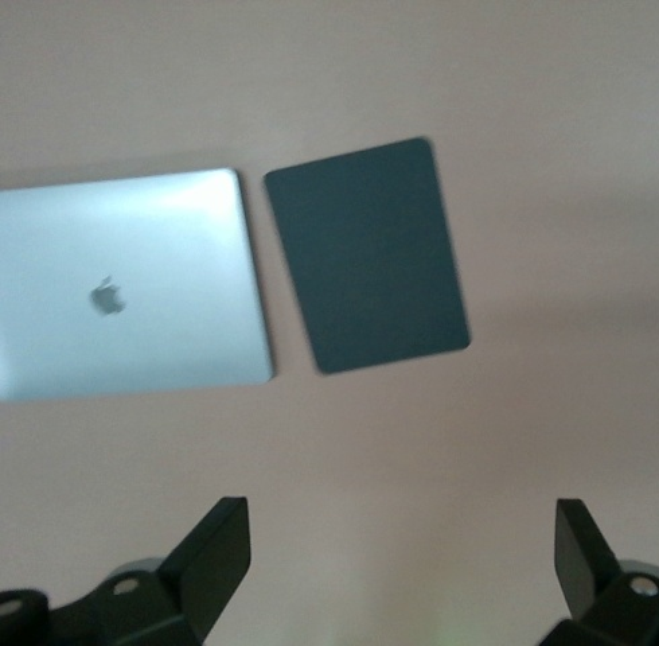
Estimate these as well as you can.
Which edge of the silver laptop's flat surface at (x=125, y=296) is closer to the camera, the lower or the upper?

Upper

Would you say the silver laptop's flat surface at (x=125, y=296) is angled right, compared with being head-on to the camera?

No

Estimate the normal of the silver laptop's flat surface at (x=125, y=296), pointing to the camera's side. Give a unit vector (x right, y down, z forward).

(-0.21, 0.27, -0.94)

